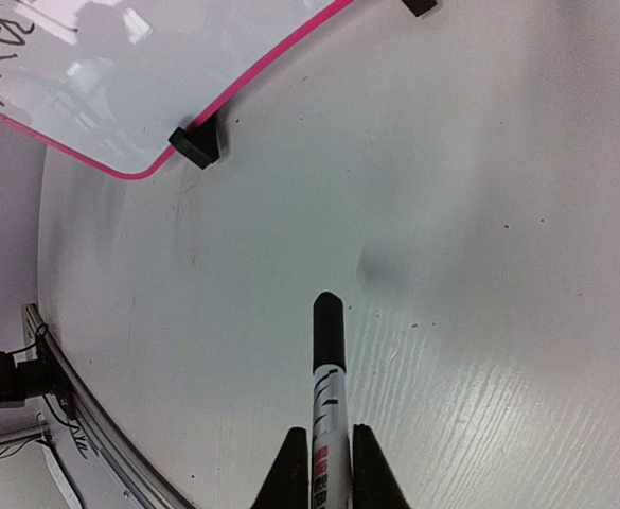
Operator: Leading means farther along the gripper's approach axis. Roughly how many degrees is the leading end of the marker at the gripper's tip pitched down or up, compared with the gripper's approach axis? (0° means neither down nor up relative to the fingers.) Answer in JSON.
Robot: {"direction": "none", "degrees": 0}
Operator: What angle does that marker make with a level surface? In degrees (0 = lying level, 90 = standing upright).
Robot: 50°
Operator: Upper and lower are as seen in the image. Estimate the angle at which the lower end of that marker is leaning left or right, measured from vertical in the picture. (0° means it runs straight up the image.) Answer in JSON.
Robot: {"direction": "right", "degrees": 1}
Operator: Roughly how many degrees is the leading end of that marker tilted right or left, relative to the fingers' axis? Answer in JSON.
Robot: {"direction": "left", "degrees": 1}
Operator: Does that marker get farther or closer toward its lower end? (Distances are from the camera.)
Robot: closer
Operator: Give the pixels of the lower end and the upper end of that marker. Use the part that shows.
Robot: column 332, row 508 and column 327, row 293
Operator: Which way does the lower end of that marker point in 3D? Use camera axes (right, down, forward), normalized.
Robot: x=-0.04, y=0.44, z=-0.90
